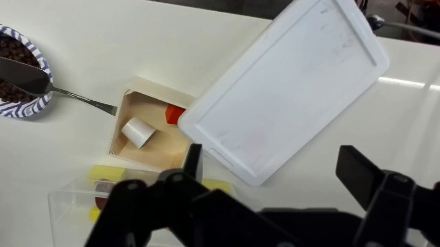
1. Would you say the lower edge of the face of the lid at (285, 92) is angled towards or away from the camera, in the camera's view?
Away.
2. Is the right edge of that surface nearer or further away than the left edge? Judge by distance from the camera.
Further away.
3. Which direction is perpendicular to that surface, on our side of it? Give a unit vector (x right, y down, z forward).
x=0.19, y=0.33, z=-0.92
